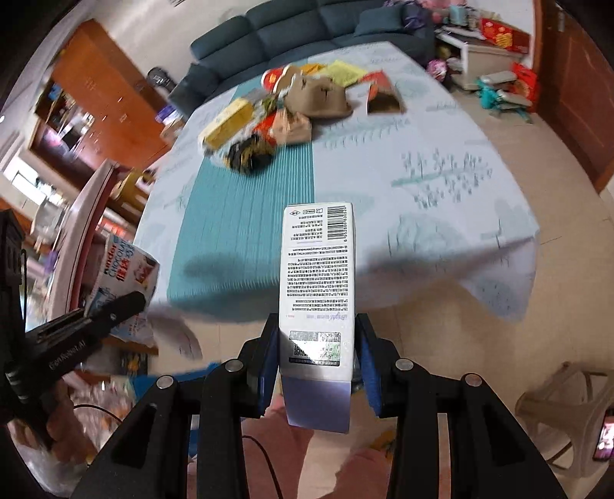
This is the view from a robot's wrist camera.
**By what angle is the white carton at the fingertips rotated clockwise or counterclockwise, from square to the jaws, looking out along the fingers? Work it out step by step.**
Ends: upper 313,202; lower 317,433
Axis, lower to upper (right, down, forward): (-0.01, -0.99, 0.15)
Fingers: (0.04, -0.20, 0.98)
Result: counterclockwise by 1°

